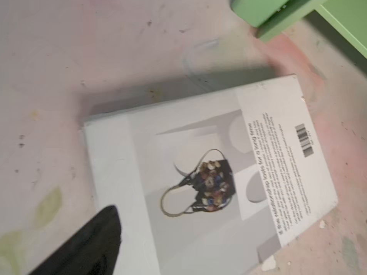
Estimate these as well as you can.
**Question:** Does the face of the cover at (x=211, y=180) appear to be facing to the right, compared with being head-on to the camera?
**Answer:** Yes.

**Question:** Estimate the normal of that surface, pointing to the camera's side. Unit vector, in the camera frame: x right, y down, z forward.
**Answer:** x=0.32, y=-0.12, z=-0.94

